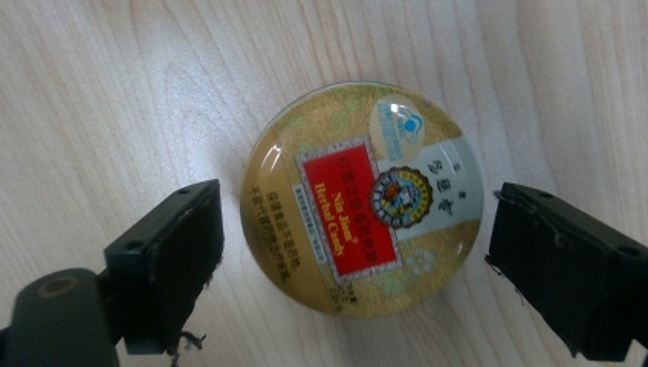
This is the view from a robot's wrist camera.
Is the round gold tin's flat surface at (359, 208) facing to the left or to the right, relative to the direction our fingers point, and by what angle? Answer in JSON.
{"direction": "none", "degrees": 0}

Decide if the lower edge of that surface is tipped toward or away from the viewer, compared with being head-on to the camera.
Away

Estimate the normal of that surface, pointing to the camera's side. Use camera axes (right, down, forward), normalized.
(0.01, 0.23, -0.97)

